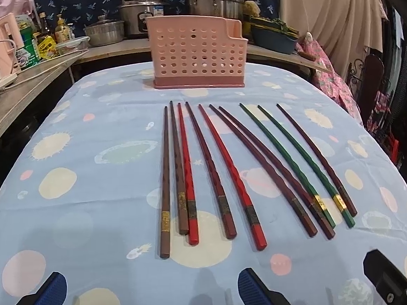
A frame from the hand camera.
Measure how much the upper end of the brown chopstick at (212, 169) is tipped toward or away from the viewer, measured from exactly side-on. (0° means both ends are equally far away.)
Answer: Away from the viewer by 53 deg
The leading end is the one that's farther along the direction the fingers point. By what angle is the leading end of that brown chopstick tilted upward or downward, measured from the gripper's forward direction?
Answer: Upward by 37 deg
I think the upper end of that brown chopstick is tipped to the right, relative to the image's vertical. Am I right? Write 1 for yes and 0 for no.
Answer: 0
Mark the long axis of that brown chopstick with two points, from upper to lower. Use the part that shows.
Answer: (186, 102) and (232, 238)
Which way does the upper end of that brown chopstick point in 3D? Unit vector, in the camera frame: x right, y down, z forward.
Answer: [-0.20, -0.60, 0.77]
